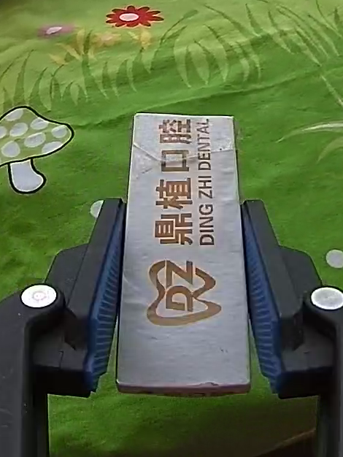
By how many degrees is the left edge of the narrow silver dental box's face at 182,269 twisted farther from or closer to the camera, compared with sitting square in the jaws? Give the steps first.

Normal (right, down, forward): x=-0.02, y=-0.45, z=-0.89
Line between the fingertips: x=1.00, y=0.01, z=0.00
Result: 1 deg farther

